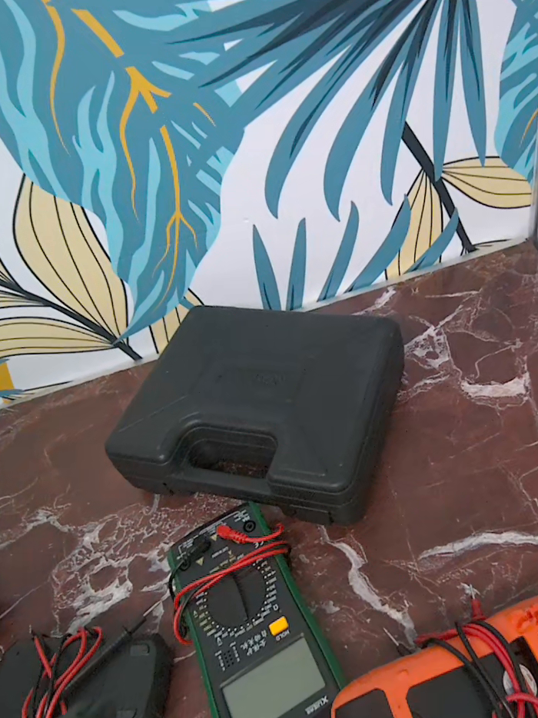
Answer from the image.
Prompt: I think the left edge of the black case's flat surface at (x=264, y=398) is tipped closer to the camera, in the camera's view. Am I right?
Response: No

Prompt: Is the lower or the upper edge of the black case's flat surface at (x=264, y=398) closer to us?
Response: Lower

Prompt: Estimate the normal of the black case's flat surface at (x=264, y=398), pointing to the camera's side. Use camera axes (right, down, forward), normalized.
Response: [-0.28, -0.70, -0.66]

